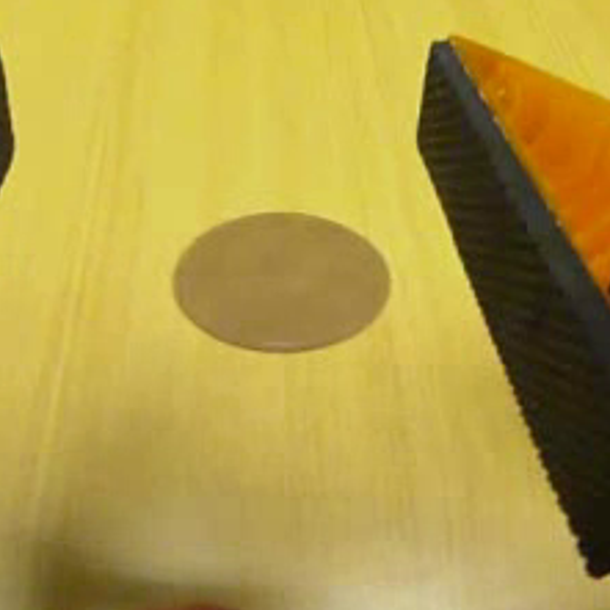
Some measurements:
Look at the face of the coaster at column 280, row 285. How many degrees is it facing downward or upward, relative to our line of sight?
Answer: 29 deg up
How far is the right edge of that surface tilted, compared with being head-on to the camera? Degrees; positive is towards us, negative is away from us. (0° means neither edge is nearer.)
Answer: -6
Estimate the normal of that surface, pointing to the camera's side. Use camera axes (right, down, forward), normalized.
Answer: x=0.11, y=-0.46, z=-0.88
